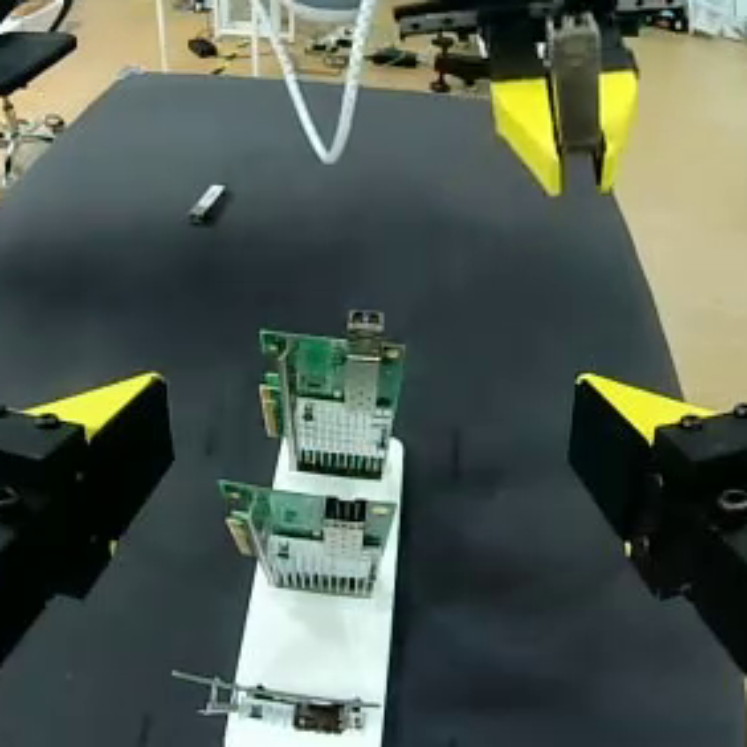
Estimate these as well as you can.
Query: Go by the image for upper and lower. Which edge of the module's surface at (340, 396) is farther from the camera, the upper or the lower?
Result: Lower
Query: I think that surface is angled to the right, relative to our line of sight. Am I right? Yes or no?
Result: No
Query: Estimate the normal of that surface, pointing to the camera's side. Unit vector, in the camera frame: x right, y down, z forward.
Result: [-0.13, 0.76, -0.64]
